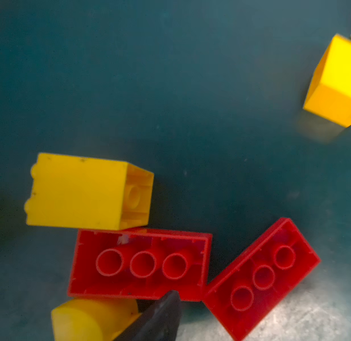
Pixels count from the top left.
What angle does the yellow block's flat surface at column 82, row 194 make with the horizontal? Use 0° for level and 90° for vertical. 1 deg.
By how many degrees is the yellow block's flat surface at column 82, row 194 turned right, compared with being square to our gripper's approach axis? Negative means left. 11
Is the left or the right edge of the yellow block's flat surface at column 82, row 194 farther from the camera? Left.
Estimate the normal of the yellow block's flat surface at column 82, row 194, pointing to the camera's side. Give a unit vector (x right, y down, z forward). [-0.27, -0.16, -0.95]
